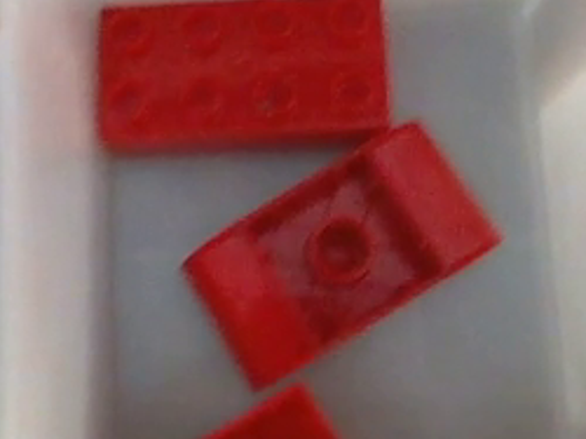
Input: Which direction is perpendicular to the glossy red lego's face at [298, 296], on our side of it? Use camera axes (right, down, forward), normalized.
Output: (0.05, -0.10, -0.99)
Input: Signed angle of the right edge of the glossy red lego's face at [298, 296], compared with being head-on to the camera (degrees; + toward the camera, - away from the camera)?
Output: -3
